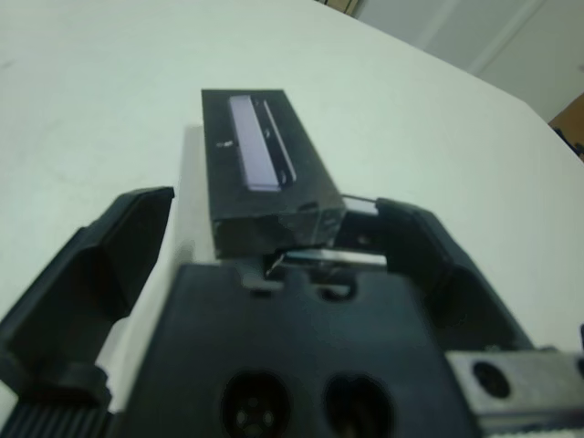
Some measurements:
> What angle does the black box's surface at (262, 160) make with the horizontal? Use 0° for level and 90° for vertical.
17°.
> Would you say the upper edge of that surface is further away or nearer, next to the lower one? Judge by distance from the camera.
Further away.
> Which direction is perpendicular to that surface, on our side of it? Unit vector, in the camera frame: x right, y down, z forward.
[0.11, -0.65, -0.75]
